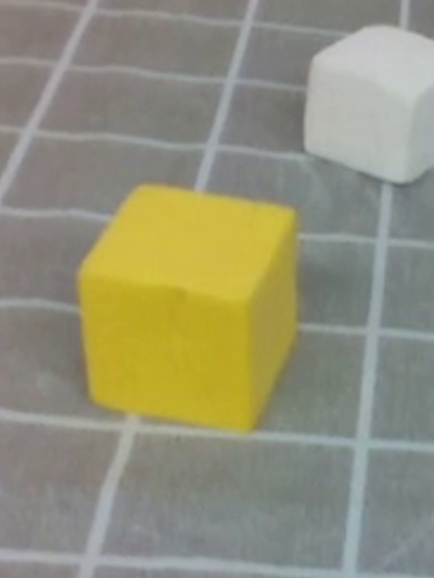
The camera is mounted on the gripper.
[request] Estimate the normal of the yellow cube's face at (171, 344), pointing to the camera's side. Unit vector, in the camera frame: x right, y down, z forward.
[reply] [-0.30, 0.56, -0.77]
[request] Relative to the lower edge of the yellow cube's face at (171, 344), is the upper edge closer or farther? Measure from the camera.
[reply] closer
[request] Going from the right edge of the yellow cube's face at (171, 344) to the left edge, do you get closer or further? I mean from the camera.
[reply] further
